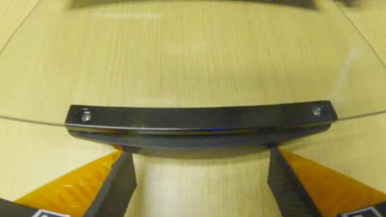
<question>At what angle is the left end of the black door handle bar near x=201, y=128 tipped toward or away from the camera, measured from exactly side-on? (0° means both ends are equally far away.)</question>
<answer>3 deg toward</answer>
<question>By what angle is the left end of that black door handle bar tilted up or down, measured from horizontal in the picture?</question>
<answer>1 deg down</answer>
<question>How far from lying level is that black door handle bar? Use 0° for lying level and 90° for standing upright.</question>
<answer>0 deg</answer>
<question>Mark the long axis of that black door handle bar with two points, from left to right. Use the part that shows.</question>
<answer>x=64, y=125 and x=338, y=119</answer>
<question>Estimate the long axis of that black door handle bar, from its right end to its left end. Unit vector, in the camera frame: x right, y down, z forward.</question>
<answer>x=-1.00, y=0.02, z=-0.01</answer>
